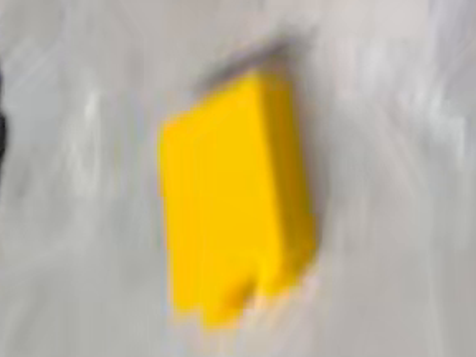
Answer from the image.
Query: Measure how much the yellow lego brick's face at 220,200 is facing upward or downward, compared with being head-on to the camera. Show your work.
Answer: Normal (right, down, forward): x=-0.58, y=-0.05, z=-0.81
Result: up by 3 degrees
